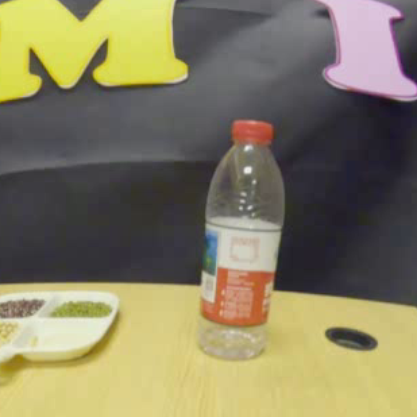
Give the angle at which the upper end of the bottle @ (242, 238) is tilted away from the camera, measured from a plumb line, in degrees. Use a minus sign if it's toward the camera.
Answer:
3
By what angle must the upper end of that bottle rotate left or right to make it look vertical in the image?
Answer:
Turn it left by 7 degrees
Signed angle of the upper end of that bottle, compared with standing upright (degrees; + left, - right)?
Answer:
-2
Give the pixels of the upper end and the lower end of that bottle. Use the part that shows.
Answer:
(255, 120) and (226, 359)
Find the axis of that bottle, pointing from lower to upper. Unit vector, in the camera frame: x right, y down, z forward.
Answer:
[0.09, -1.00, -0.02]
